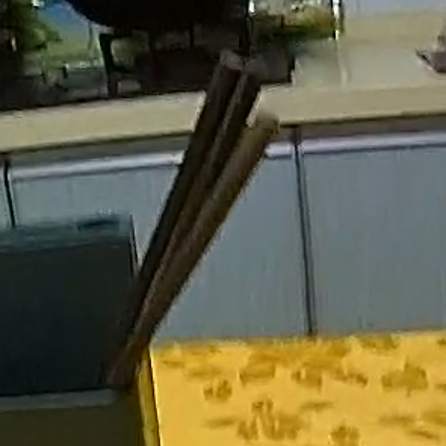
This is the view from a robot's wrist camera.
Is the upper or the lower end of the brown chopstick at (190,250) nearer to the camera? the upper end
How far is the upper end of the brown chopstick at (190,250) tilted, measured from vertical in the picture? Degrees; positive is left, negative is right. -30
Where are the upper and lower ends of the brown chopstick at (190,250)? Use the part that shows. (268,113) and (109,386)
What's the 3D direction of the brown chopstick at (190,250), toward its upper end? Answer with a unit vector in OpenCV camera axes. [0.44, -0.73, -0.52]
